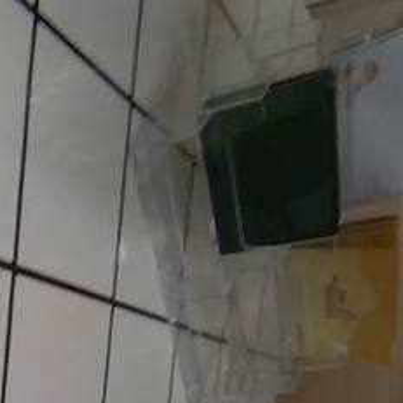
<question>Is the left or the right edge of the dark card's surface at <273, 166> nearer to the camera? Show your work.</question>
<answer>Normal (right, down, forward): (0.11, 0.51, -0.85)
Result: Left.</answer>
